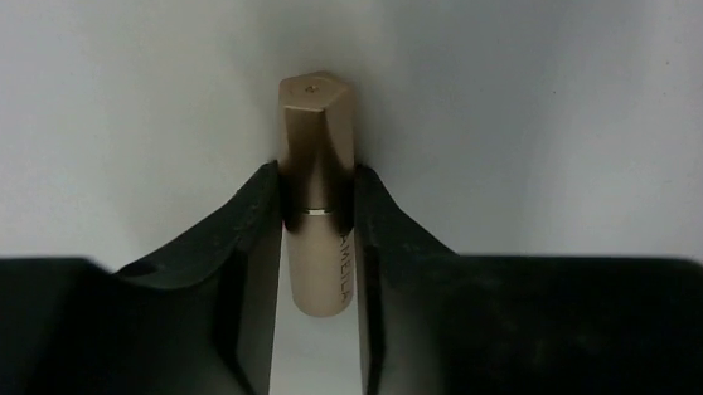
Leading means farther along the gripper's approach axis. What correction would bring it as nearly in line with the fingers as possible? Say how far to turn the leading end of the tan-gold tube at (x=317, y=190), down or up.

turn it down by 68°

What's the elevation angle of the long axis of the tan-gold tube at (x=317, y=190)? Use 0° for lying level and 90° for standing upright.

6°

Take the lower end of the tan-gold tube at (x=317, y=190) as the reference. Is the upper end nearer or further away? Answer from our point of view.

nearer

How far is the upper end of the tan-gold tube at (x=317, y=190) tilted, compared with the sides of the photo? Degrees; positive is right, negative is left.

-1

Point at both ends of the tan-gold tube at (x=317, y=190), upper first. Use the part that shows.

(x=315, y=72) and (x=320, y=316)

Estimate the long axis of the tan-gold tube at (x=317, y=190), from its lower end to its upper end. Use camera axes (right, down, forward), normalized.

x=0.02, y=-0.79, z=-0.61

